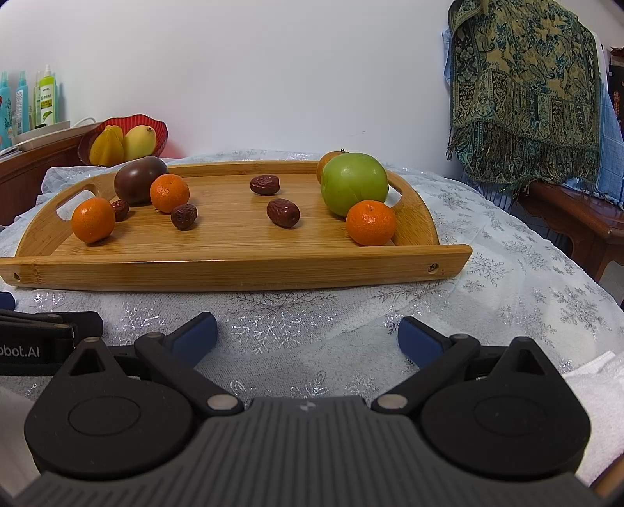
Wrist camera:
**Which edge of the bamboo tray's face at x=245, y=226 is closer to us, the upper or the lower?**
lower

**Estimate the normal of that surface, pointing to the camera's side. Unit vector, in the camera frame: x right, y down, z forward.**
x=0.03, y=-0.87, z=-0.49

